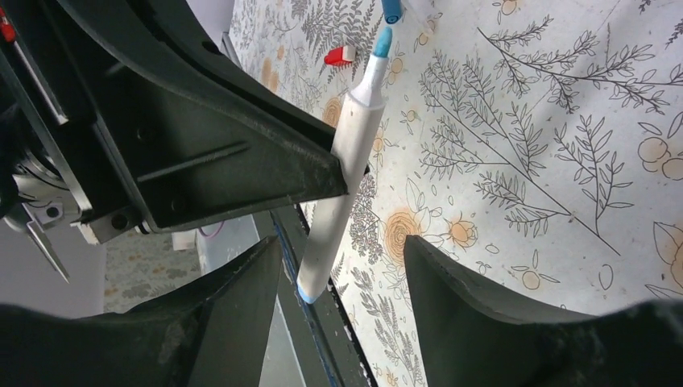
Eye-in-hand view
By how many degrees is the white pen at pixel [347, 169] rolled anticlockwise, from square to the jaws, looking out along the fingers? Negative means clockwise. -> -15
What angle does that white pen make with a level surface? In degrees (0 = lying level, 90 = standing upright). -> 5°
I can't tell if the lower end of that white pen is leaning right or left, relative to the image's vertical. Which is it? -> left
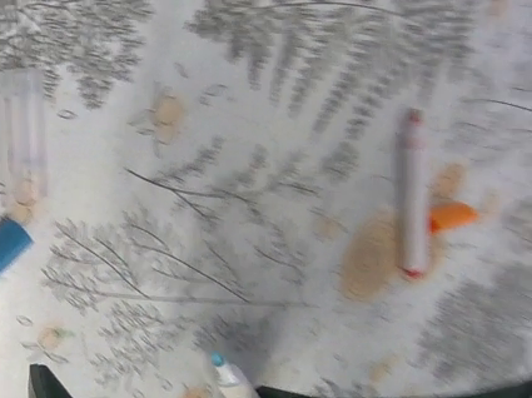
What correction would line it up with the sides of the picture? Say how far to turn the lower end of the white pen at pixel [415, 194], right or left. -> turn it 2° left
